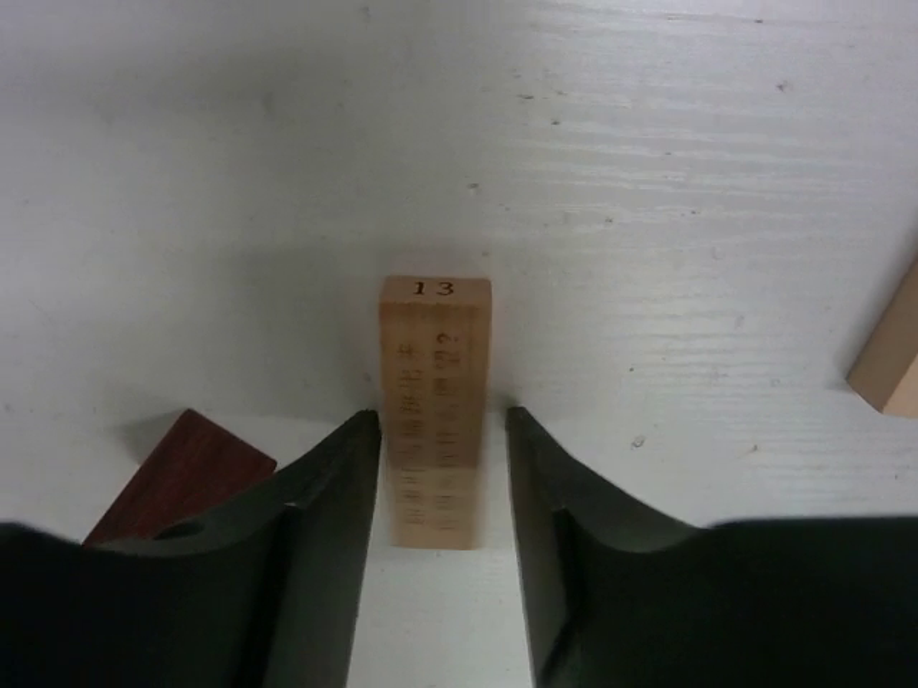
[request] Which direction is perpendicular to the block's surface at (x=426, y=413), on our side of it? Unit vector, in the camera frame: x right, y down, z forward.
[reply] x=-0.01, y=0.50, z=-0.86
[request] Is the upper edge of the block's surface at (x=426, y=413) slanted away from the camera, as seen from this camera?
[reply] no
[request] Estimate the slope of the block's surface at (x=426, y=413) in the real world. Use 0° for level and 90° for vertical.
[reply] 1 degree
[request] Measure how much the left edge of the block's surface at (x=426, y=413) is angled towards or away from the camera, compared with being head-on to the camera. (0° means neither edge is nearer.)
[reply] away by 4 degrees
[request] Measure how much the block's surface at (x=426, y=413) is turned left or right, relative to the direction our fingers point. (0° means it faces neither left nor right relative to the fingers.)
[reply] 0 degrees
